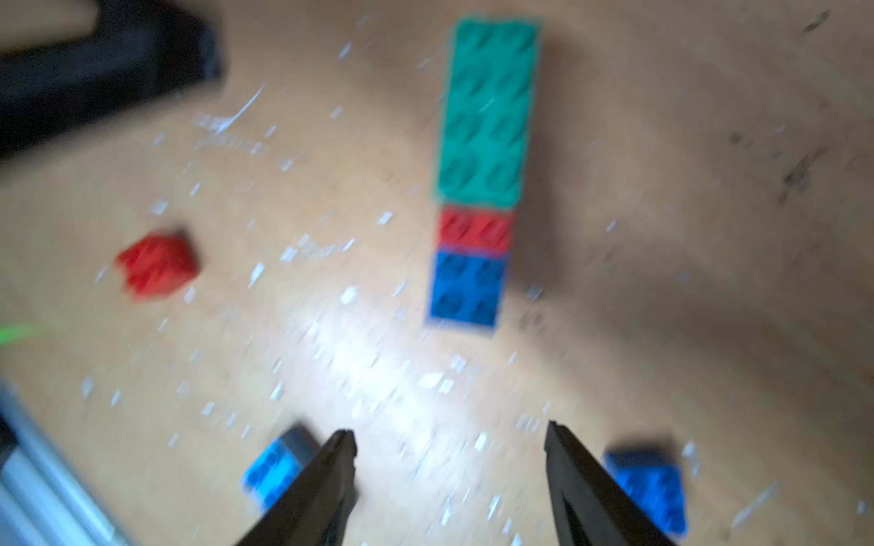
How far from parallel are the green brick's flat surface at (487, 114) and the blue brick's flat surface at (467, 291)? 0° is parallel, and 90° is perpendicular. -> 1 degree
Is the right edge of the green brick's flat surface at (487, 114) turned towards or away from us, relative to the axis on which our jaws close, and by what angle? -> Towards by 7 degrees
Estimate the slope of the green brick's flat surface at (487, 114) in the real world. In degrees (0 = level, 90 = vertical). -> 1 degree
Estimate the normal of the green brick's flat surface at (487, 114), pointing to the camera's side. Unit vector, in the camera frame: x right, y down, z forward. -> (-0.13, 0.00, -0.99)
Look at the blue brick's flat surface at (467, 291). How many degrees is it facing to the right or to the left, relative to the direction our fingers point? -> Left by 8 degrees
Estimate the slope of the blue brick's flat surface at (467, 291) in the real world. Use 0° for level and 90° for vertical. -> 1 degree
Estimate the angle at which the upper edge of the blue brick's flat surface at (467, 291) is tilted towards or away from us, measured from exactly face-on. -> Towards by 4 degrees
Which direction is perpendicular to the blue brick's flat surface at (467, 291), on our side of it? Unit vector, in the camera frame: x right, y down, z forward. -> (-0.14, 0.02, -0.99)
